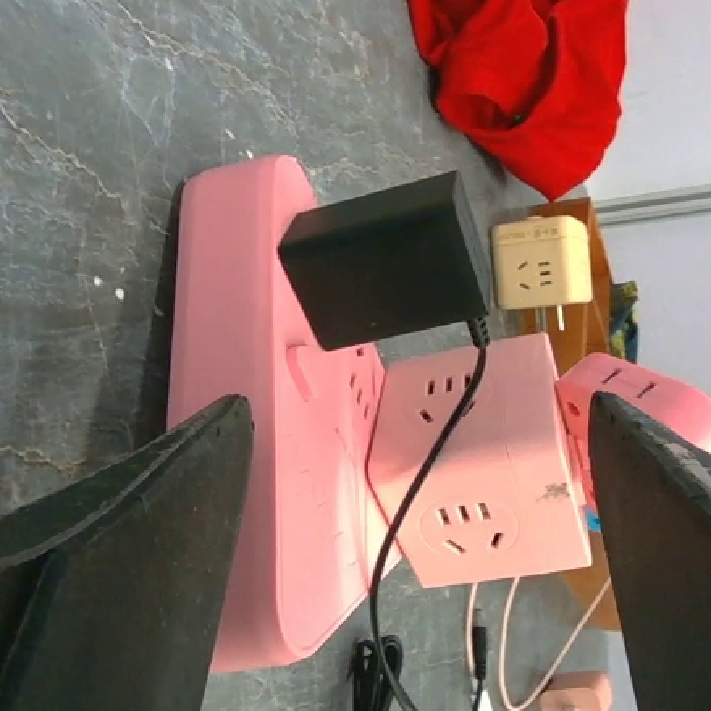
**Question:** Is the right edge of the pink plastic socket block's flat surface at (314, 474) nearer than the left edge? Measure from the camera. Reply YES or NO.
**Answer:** NO

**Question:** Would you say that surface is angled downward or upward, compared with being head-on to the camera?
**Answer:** Up.

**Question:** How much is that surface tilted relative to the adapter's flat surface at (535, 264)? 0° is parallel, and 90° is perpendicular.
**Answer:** 82°.

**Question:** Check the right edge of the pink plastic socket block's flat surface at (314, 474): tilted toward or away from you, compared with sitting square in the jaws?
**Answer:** Away.

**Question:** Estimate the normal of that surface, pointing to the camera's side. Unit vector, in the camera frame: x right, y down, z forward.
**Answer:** (0.92, -0.18, -0.35)

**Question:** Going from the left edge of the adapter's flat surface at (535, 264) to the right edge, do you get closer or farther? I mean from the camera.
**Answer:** Closer.

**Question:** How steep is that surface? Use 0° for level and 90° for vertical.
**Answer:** 89°.

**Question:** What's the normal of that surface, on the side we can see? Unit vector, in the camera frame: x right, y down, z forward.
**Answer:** (-0.47, 0.09, -0.88)

